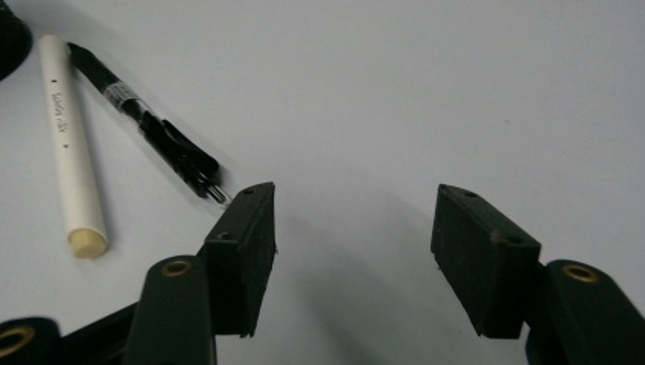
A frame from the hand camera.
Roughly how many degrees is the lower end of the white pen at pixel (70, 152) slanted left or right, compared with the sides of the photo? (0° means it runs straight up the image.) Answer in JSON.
{"direction": "right", "degrees": 11}
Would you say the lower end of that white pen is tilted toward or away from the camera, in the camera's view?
toward
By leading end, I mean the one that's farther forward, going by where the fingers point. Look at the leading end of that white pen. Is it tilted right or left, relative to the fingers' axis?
left
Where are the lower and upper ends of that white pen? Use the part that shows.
(91, 258) and (47, 35)
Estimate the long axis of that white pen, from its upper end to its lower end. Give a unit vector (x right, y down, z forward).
(0.48, 0.75, -0.45)
